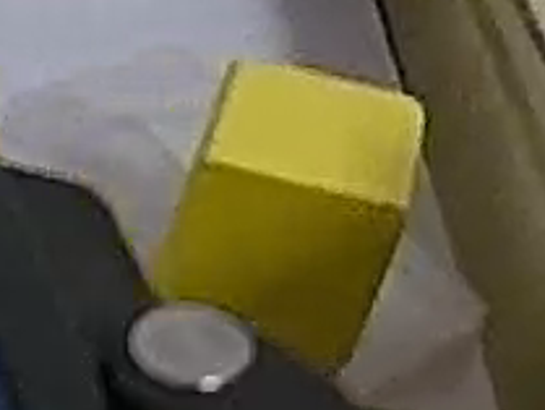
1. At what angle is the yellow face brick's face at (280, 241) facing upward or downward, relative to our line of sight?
38 degrees downward
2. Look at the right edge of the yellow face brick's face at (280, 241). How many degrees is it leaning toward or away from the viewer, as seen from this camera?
3 degrees toward the viewer
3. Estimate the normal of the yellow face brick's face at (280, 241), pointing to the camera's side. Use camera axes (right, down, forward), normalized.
x=-0.04, y=0.60, z=-0.80
